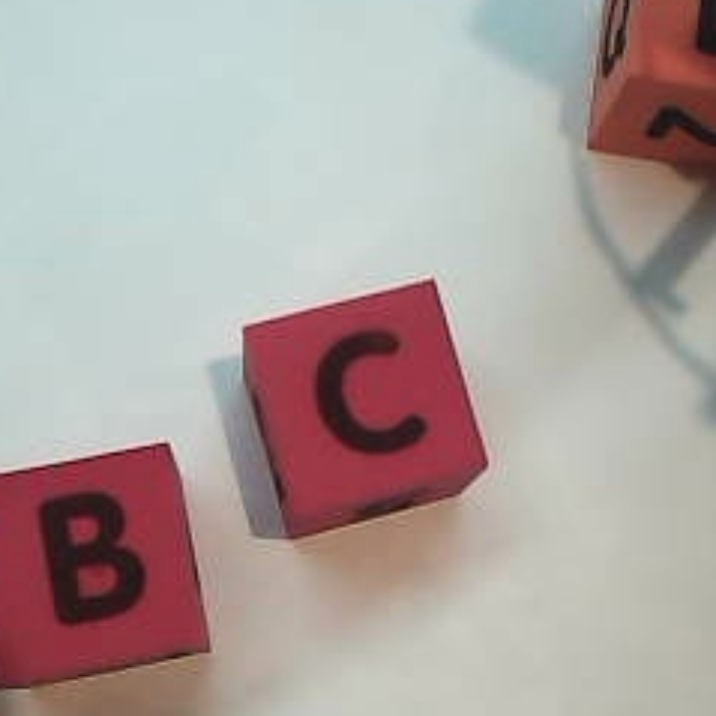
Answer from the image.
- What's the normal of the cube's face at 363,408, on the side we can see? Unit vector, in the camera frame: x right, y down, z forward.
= [0.07, -0.24, -0.97]
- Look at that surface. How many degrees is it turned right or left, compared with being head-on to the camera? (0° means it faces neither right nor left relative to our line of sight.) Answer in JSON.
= {"direction": "right", "degrees": 5}
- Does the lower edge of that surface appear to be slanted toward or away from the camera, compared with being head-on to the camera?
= toward
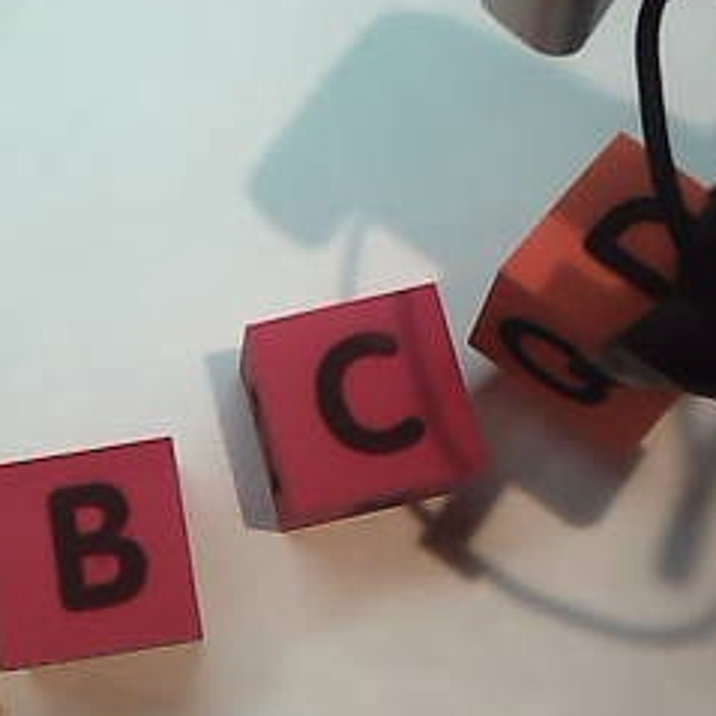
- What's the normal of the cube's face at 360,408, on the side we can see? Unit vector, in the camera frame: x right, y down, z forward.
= [0.11, -0.21, -0.97]
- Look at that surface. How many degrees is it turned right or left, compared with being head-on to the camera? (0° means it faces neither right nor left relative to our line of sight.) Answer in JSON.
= {"direction": "right", "degrees": 6}
